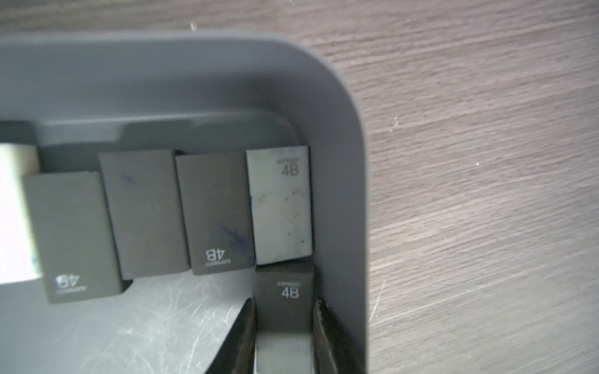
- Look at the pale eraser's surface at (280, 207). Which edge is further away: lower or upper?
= The lower edge
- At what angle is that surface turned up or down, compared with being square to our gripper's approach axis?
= Up by 22 degrees
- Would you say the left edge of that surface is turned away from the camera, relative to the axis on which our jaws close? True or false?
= False
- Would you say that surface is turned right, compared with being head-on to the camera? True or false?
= True
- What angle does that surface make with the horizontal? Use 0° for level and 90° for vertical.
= 8 degrees
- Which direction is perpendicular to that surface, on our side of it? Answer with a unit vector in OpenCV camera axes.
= (0.28, 0.07, -0.96)
